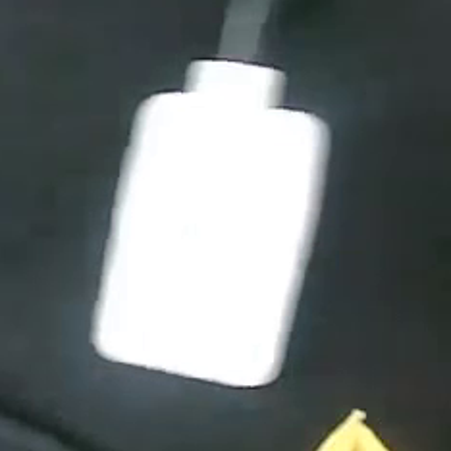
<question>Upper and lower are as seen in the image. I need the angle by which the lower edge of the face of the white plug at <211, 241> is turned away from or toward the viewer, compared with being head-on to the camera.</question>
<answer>toward by 2°</answer>
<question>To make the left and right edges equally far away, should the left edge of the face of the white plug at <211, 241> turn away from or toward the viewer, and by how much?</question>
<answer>turn it away from the viewer by 8°</answer>
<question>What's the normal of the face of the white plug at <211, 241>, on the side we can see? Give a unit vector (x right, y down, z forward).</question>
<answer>(0.15, -0.05, -0.99)</answer>
